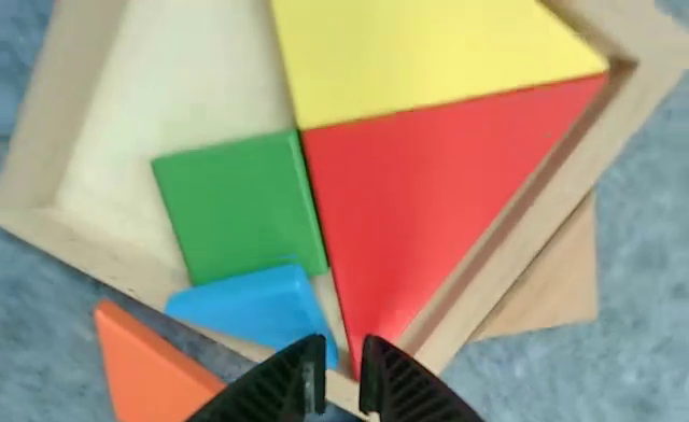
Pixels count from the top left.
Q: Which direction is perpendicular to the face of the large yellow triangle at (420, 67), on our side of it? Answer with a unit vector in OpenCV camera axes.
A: [-0.03, 0.28, -0.96]
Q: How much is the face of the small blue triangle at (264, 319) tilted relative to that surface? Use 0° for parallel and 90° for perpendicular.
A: 20°
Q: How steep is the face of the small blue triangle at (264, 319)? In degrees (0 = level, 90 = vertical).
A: 21°
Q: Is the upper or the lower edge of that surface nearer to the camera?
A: Upper
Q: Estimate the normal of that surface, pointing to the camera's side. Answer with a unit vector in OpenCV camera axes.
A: [-0.03, 0.60, -0.80]
